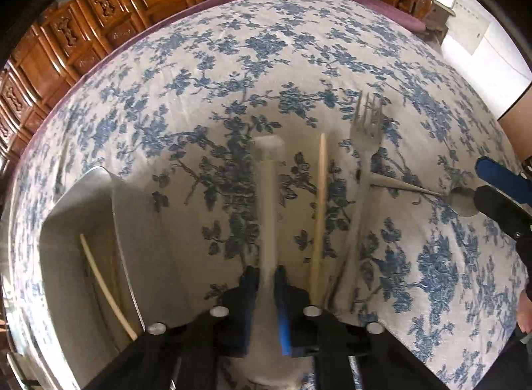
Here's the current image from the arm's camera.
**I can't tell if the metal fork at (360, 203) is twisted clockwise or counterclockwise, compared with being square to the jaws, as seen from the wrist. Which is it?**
clockwise

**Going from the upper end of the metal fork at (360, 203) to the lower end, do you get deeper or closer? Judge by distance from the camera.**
closer

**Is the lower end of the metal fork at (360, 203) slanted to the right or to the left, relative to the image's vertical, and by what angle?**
to the left by 8 degrees

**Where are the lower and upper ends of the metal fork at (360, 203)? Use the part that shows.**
(334, 312) and (367, 92)

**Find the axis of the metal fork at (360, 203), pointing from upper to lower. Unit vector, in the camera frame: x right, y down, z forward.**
(-0.28, 0.91, -0.30)

